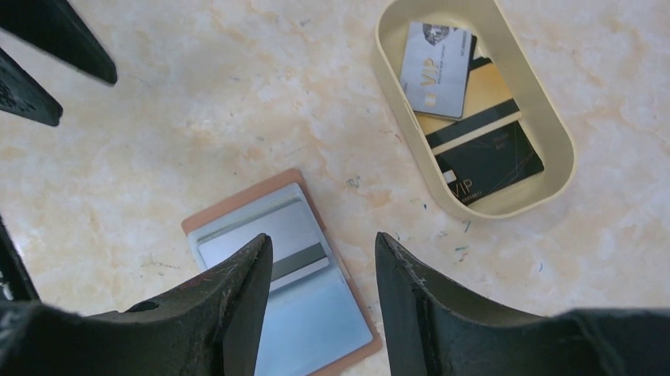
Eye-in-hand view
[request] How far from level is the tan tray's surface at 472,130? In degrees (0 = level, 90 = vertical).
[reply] 1°
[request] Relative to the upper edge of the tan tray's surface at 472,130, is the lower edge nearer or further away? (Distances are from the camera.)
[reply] nearer
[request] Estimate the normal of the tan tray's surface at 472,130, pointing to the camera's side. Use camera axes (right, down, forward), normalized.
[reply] x=0.01, y=-0.17, z=-0.99
